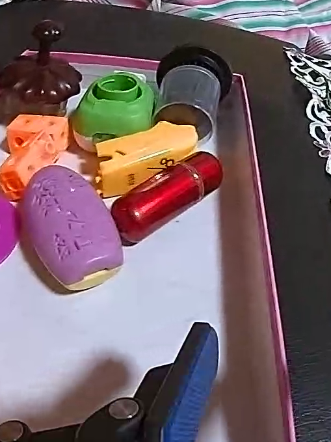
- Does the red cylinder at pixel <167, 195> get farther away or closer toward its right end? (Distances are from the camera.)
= farther away
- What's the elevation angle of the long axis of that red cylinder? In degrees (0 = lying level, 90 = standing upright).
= 7 degrees
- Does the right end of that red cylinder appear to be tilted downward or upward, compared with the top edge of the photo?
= up
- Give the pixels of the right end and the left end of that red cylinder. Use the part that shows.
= <219, 161> and <115, 231>
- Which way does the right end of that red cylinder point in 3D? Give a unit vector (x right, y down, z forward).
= x=0.73, y=-0.52, z=0.44
